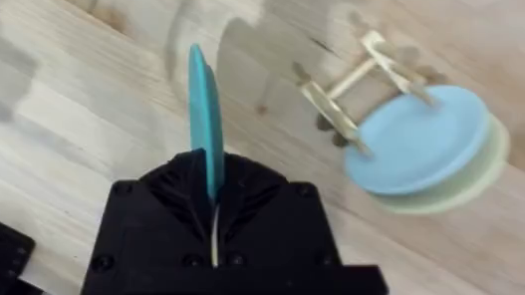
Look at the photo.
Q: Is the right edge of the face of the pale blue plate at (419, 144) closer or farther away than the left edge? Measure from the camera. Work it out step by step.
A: Normal (right, down, forward): (-0.65, -0.61, -0.45)
Result: closer
